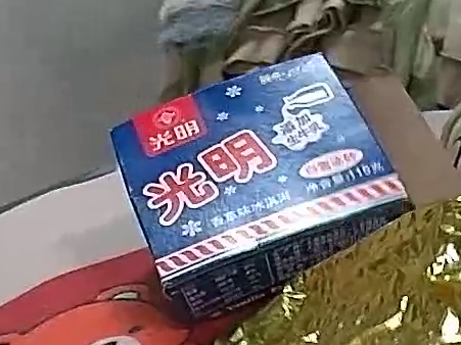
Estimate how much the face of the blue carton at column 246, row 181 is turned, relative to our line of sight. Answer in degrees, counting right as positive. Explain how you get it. Normal (right, down, forward): [-0.15, -0.59, -0.80]
Result: -9
